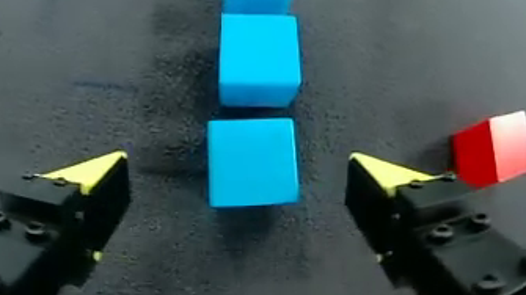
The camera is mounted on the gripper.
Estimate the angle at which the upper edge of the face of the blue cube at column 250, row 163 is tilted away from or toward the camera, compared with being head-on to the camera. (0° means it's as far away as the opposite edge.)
6° away from the camera

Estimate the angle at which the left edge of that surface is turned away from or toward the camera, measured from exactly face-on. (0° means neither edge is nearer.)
4° toward the camera

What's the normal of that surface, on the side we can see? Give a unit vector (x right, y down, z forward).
(0.10, -0.16, -0.98)

